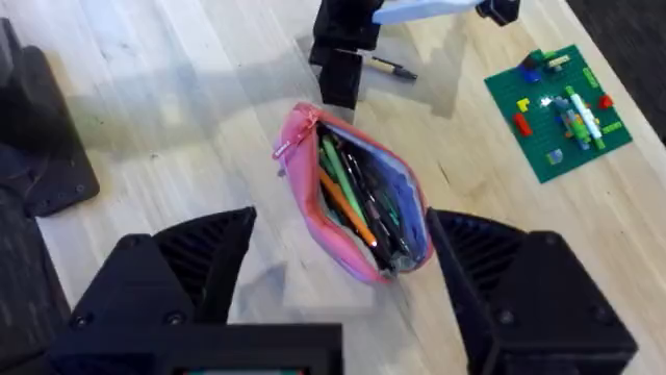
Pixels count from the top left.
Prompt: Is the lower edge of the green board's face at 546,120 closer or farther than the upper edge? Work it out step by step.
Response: Normal (right, down, forward): x=0.10, y=-0.21, z=-0.97
Result: closer

